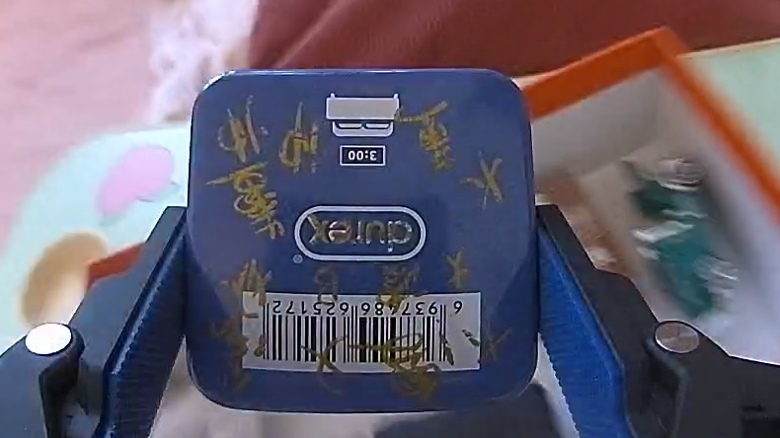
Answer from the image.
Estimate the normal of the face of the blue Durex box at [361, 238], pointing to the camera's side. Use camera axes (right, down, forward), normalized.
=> x=0.03, y=-0.08, z=-1.00
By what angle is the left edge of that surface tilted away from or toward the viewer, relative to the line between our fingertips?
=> 1° away.
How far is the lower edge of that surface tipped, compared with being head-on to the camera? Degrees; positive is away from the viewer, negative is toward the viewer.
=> -3
